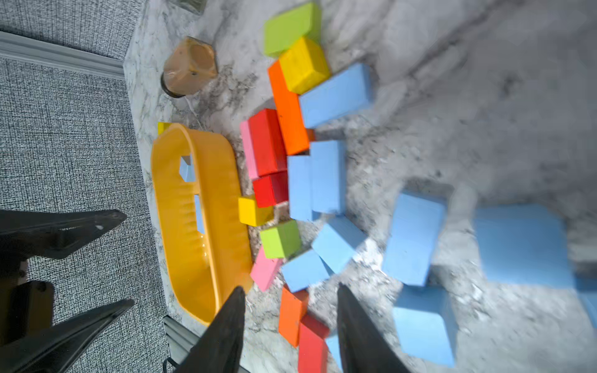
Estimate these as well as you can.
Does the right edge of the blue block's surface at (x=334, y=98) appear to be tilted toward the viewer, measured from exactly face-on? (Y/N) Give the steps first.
Normal (right, down, forward): (-0.65, 0.14, -0.75)
Result: Y
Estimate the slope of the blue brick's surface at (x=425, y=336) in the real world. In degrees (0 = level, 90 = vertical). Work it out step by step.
Normal (right, down, forward): (-0.65, 0.10, -0.76)
Up: (-0.63, 0.13, -0.76)
Result: 2°
